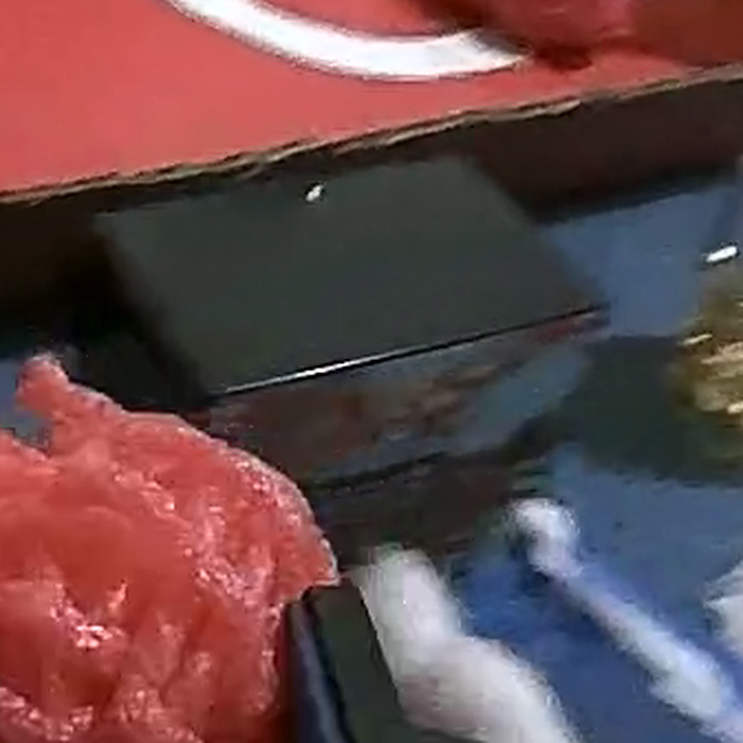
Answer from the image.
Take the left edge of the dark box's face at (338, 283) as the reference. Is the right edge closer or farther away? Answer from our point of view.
farther away

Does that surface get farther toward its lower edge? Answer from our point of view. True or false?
false

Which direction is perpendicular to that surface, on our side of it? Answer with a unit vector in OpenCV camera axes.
[0.20, -0.74, -0.64]

